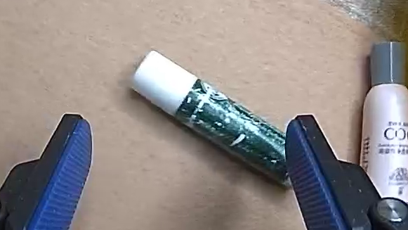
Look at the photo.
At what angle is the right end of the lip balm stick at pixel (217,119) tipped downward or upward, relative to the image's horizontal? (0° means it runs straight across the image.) 33° downward
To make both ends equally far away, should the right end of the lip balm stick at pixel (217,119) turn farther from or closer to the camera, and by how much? Turn it 5° closer to the camera
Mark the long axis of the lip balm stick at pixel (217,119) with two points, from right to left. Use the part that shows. (297,170) and (138,67)
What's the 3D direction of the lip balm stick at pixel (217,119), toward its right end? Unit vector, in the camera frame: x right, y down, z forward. [0.83, 0.55, 0.06]
